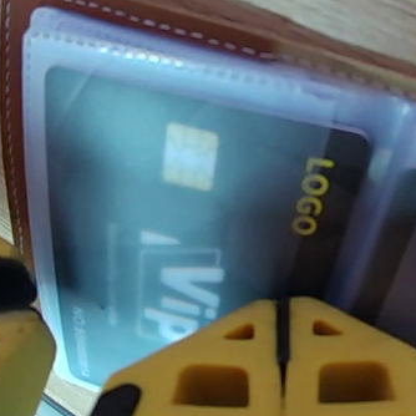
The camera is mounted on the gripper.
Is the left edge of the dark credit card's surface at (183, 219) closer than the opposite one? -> nope
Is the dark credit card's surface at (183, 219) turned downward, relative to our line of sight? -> yep
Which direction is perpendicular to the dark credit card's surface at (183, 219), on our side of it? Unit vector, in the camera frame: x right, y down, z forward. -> (-0.32, 0.52, -0.79)
